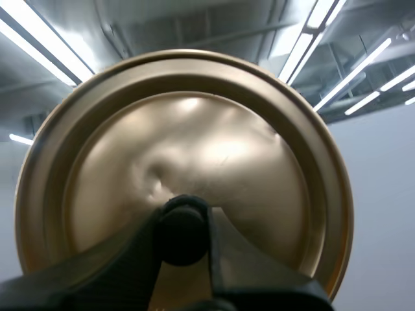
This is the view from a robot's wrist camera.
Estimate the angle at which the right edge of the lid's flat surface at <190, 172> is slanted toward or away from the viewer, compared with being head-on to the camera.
Toward by 5°
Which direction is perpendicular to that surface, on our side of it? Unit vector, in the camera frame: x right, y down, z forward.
[-0.01, -0.05, -1.00]
